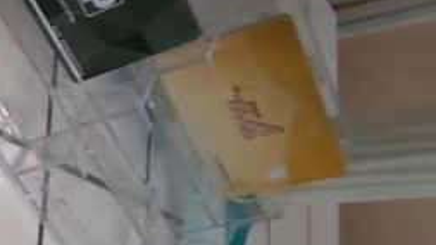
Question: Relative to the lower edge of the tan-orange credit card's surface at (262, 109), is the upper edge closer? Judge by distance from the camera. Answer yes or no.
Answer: yes

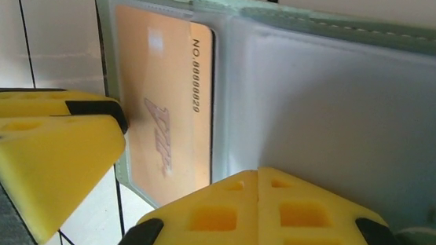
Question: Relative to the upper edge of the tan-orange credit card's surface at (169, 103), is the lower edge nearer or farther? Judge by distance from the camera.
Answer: farther

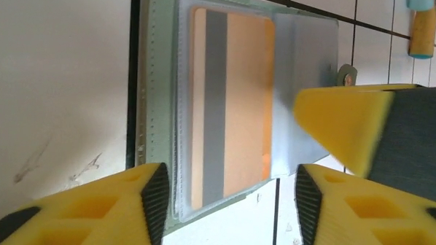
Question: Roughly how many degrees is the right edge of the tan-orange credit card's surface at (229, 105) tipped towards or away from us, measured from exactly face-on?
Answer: 43 degrees away

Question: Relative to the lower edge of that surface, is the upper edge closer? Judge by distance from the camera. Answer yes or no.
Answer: yes

